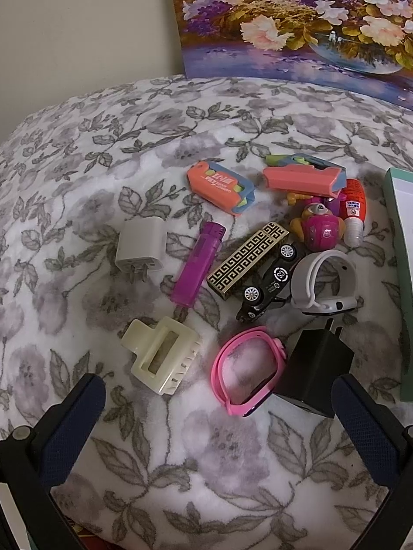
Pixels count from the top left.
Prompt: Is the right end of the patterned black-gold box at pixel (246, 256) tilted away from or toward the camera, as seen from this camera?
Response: Away.

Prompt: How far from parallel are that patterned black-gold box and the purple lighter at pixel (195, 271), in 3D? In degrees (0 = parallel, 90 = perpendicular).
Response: 22 degrees.

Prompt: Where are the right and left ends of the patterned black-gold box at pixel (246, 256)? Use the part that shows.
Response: (281, 223) and (212, 290)

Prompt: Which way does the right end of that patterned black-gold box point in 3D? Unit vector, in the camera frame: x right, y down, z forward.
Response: [0.71, -0.68, 0.20]

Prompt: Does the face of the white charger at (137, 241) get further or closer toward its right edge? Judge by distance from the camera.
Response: Closer.

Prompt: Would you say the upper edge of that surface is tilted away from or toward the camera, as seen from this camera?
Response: Away.

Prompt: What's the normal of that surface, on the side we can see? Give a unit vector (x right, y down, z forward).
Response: [-0.17, -0.37, -0.91]

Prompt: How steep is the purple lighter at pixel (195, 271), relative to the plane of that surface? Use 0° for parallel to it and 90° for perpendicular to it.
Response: 1 degree.

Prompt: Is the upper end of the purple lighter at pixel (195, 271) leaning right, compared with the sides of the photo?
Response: Yep.

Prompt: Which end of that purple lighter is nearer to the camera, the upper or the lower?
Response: Lower.

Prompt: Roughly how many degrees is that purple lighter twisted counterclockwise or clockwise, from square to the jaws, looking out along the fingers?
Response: 25 degrees clockwise.

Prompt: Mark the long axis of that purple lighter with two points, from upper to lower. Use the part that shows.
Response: (218, 223) and (173, 319)

